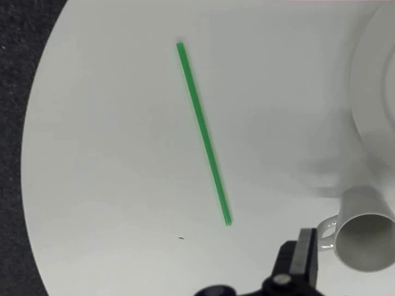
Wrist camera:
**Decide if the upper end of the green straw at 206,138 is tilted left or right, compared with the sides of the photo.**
left

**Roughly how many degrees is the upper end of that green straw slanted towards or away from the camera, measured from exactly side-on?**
15° towards the camera

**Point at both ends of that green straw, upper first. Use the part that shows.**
179,42 and 230,225

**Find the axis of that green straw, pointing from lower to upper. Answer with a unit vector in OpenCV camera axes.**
x=-0.24, y=-0.94, z=-0.26

